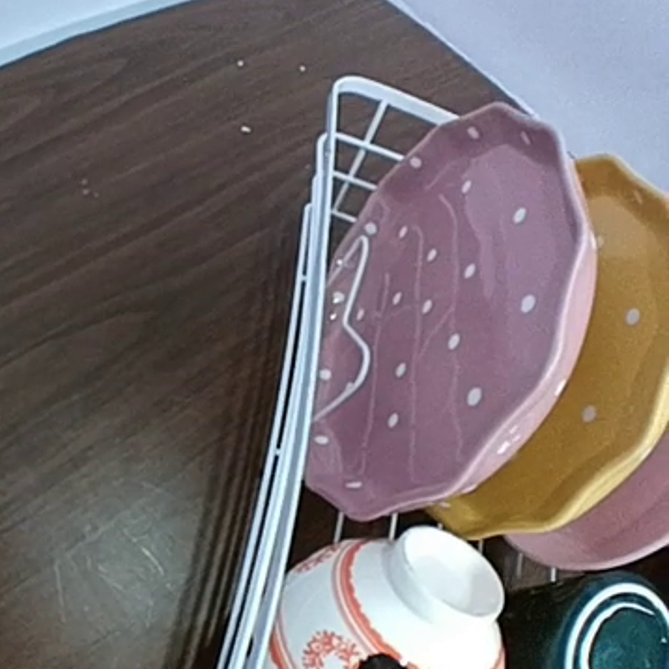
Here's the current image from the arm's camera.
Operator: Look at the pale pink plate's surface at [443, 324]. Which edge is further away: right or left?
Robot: Left
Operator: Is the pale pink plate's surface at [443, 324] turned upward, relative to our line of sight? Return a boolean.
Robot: True
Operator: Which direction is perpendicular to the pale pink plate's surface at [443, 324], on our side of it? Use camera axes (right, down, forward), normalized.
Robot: x=-0.77, y=-0.35, z=-0.54
